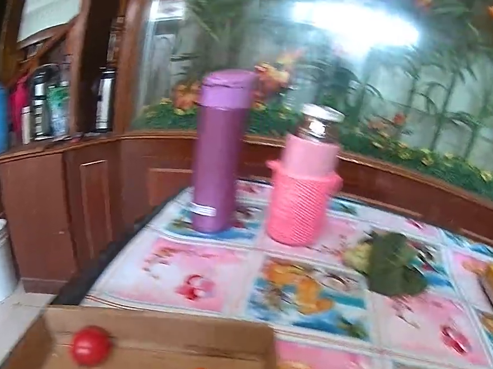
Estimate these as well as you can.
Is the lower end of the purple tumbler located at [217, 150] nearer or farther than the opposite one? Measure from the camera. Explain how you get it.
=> Ends: lower [212, 233]; upper [226, 69]
Axis, upper to lower (right, down, forward): [-0.07, 0.95, 0.29]
Result: farther
